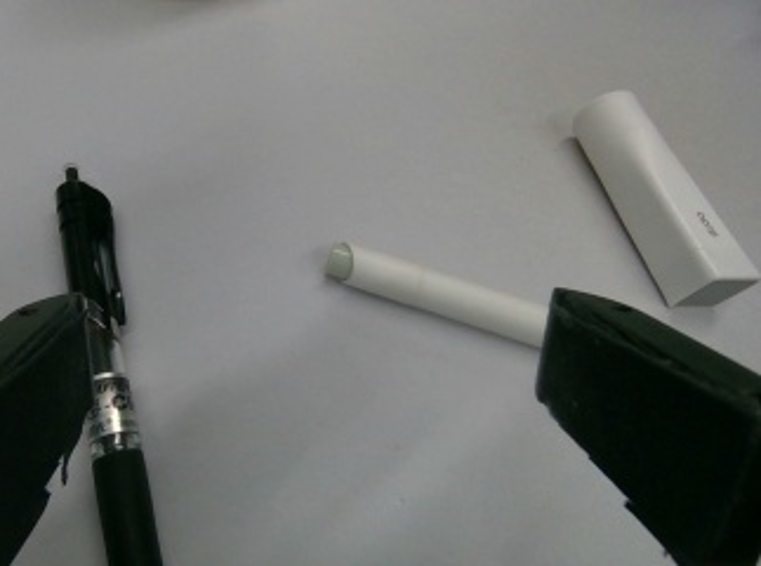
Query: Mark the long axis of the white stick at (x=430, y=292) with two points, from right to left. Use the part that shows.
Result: (x=547, y=330) and (x=326, y=259)
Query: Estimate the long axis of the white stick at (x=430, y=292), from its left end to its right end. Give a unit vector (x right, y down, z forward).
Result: [0.93, 0.30, 0.21]
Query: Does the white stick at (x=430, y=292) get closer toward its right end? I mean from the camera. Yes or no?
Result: no
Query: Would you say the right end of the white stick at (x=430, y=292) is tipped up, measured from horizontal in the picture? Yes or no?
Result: no
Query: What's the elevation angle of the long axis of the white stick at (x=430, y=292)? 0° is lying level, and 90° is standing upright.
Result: 2°
